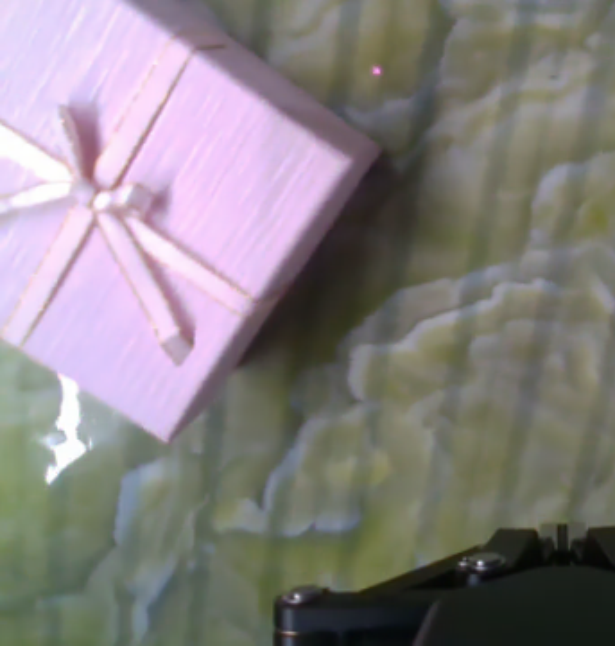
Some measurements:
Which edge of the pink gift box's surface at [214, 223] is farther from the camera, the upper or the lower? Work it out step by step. Normal (right, down, forward): [-0.29, 0.27, -0.92]
Result: The lower edge
